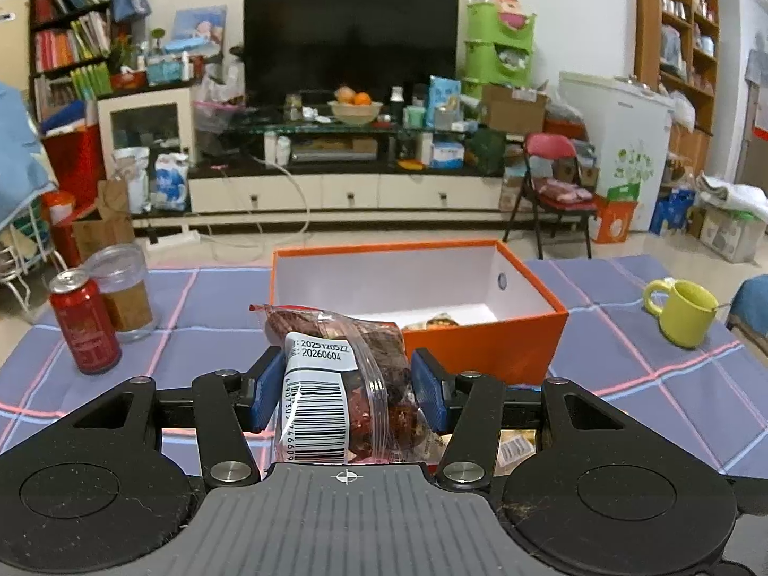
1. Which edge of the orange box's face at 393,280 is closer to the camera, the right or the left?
left
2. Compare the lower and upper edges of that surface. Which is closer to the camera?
upper
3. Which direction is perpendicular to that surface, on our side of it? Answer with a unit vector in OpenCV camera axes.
(0.20, 0.51, -0.84)
